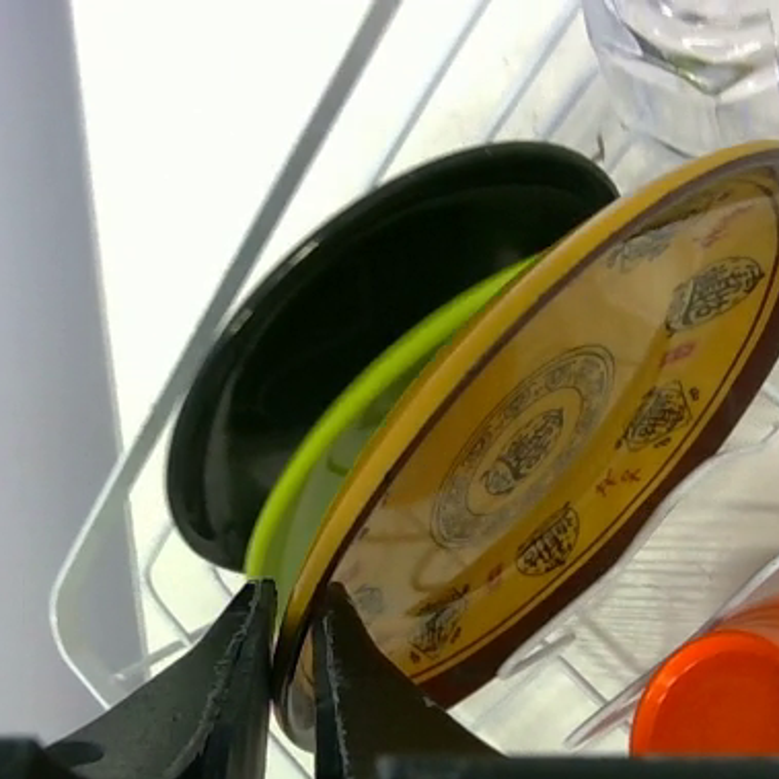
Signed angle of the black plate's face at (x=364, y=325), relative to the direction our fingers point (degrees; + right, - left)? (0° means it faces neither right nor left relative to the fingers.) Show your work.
Normal (right, down, forward): x=0.40, y=0.53, z=-0.75
Fingers: x=-0.06, y=-0.65, z=0.76
Result: 20
